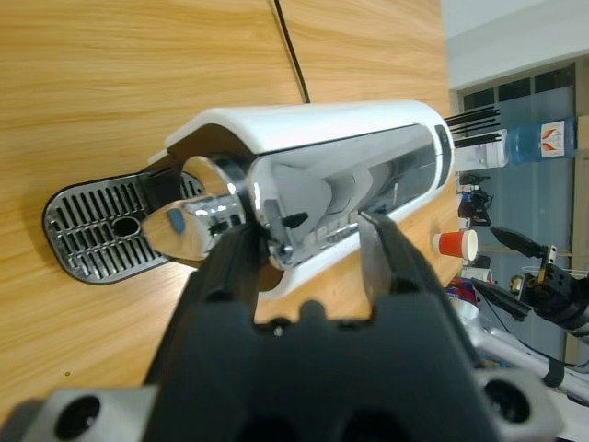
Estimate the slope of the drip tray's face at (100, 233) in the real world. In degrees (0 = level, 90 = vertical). 1°.
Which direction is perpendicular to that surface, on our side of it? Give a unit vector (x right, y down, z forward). (0.68, 0.03, -0.74)
